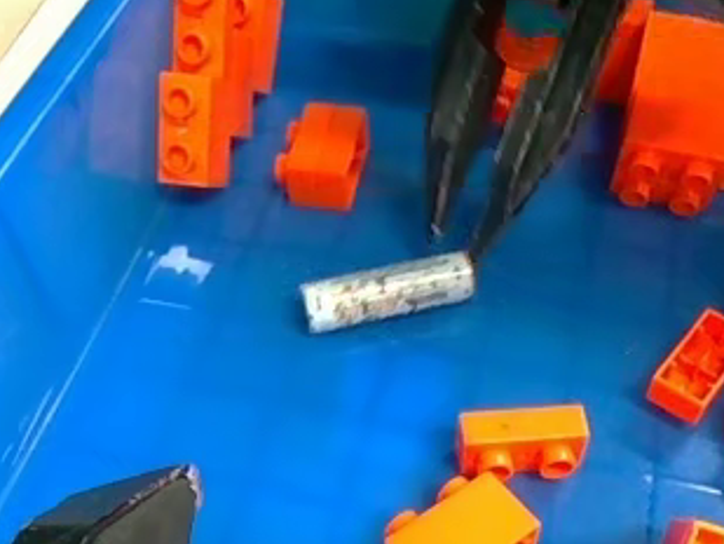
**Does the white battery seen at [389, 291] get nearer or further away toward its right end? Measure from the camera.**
Further away.

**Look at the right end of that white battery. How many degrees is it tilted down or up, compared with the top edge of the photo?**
Up by 12 degrees.

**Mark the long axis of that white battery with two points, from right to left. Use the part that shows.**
[473, 274] and [305, 309]

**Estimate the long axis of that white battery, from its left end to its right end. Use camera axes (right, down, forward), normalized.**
(0.96, -0.20, 0.20)

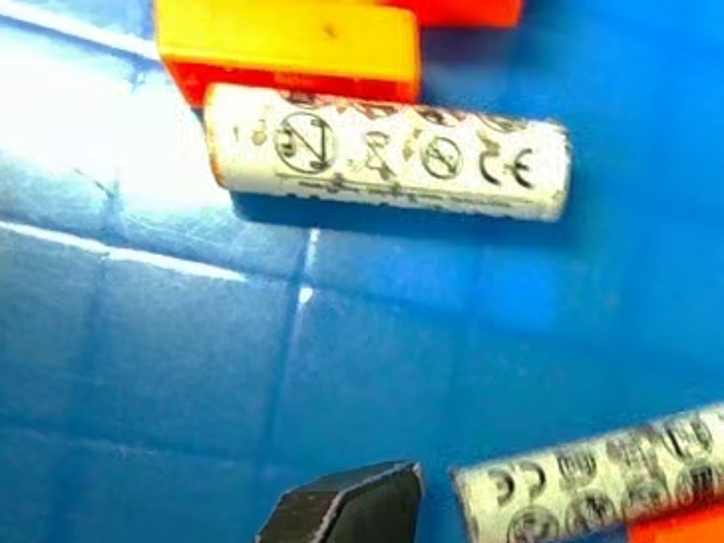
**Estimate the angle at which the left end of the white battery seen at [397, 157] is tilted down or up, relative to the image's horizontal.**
Up by 7 degrees.

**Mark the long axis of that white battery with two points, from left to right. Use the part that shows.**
[206, 134] and [569, 178]

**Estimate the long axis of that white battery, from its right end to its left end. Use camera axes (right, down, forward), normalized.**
(-1.00, -0.05, 0.01)

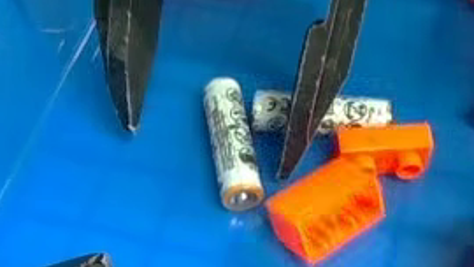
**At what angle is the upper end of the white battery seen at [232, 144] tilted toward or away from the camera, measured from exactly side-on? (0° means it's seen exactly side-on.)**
Away by 39 degrees.

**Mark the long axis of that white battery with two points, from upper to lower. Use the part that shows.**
[217, 78] and [247, 209]

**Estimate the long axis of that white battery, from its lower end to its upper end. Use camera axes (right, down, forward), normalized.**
(-0.17, -0.75, 0.64)

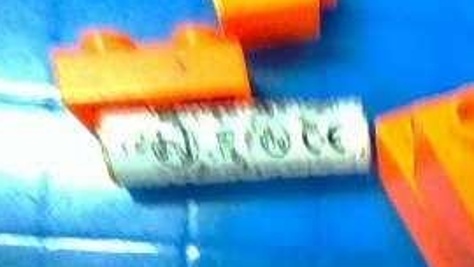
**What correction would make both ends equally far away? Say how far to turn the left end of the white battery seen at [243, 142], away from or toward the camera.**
Turn it toward the camera by 1 degree.

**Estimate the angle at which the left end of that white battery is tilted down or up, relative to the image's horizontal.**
Down by 5 degrees.

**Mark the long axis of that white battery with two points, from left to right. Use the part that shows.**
[101, 154] and [370, 132]

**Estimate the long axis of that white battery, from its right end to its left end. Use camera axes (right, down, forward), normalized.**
(-0.99, 0.12, 0.02)

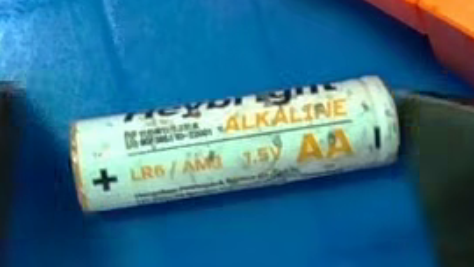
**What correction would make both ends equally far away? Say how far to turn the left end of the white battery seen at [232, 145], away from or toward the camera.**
Turn it away from the camera by 4 degrees.

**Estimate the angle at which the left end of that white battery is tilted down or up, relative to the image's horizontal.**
Down by 9 degrees.

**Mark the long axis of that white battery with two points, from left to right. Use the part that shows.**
[73, 170] and [398, 120]

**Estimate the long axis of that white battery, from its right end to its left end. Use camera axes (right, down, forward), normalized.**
(-0.98, 0.15, -0.08)

